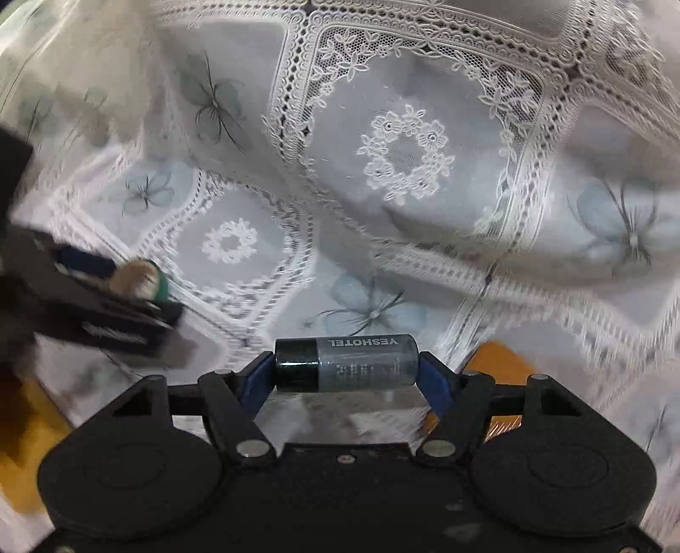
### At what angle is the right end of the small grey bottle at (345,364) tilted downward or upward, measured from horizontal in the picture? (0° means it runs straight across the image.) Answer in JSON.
{"direction": "up", "degrees": 3}

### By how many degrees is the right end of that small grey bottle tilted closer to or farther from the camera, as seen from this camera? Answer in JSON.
{"direction": "farther", "degrees": 4}

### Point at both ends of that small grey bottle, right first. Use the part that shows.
(419,359) and (271,366)

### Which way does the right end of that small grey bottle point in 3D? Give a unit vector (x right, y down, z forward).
x=1.00, y=-0.03, z=0.06

